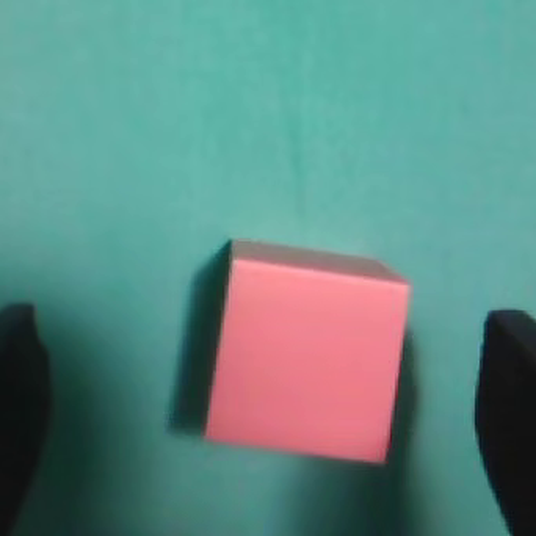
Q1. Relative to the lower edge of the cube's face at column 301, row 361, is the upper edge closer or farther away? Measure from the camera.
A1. closer

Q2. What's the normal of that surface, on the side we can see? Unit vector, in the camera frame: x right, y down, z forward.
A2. [0.04, 0.17, -0.98]

